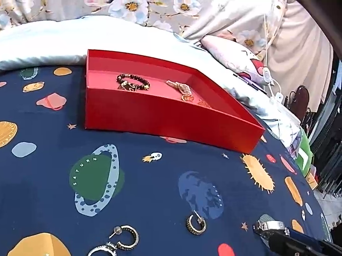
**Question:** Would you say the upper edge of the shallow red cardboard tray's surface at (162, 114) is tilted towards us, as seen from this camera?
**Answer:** Yes

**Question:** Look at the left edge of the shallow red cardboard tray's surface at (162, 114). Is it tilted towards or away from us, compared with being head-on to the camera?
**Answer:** Towards

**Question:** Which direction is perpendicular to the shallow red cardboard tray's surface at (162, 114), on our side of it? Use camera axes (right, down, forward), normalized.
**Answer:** [0.28, 0.57, -0.77]

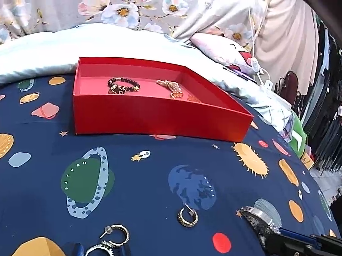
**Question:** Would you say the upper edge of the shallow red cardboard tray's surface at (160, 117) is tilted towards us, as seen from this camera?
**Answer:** Yes

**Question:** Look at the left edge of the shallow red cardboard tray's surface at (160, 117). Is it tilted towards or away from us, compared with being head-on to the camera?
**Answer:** Towards

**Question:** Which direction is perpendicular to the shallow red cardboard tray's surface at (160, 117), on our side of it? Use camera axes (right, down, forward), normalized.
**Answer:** [0.33, 0.55, -0.76]

